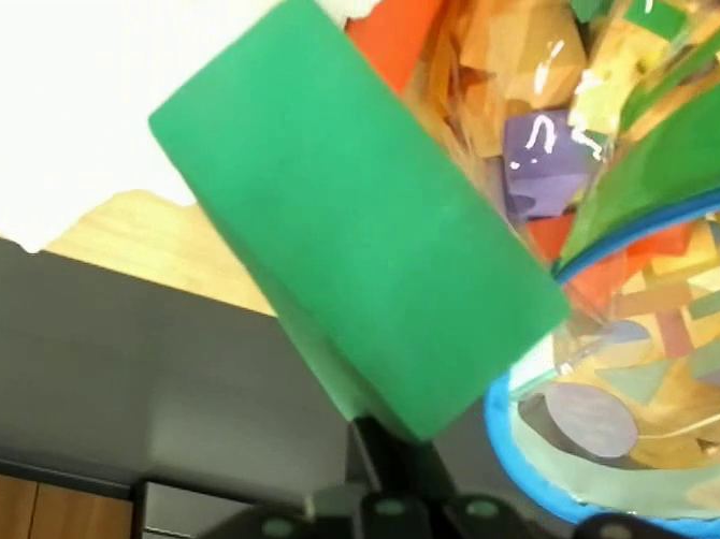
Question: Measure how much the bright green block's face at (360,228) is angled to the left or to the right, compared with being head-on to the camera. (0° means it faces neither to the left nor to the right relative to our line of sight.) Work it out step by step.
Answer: Normal (right, down, forward): [0.08, -0.10, -0.99]
Result: 5° to the right

